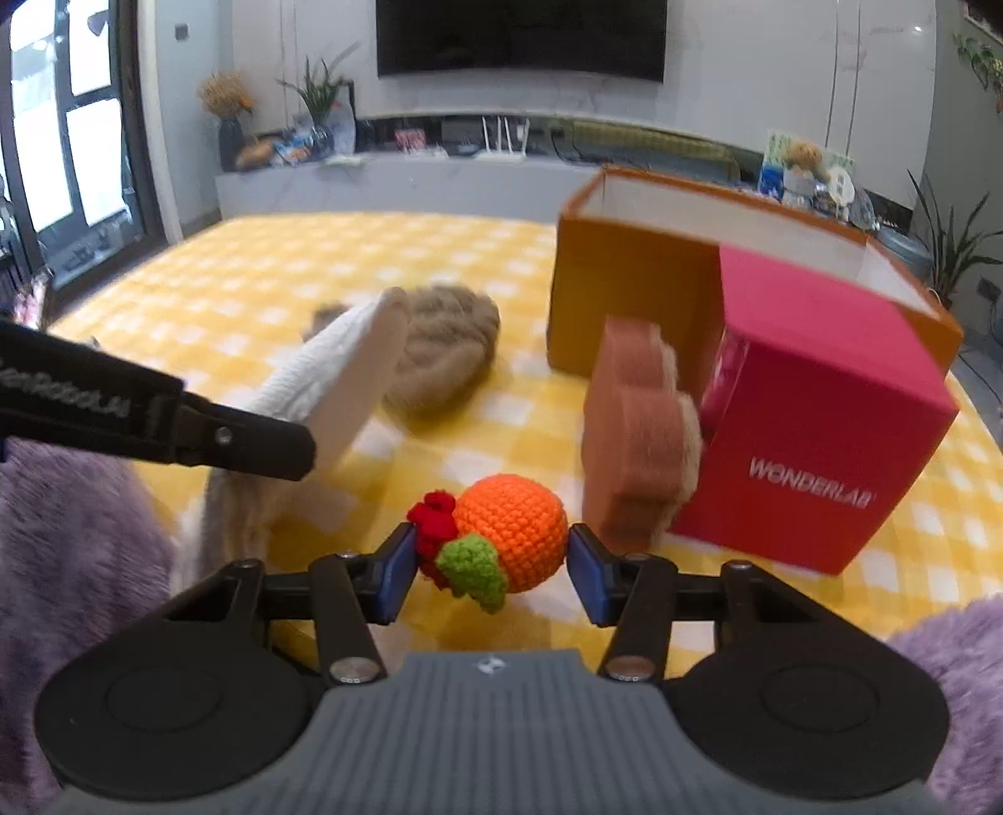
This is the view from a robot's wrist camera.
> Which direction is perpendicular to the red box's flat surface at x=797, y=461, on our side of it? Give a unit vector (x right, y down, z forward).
[-0.37, 0.57, -0.73]
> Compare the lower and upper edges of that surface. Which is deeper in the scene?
the lower edge
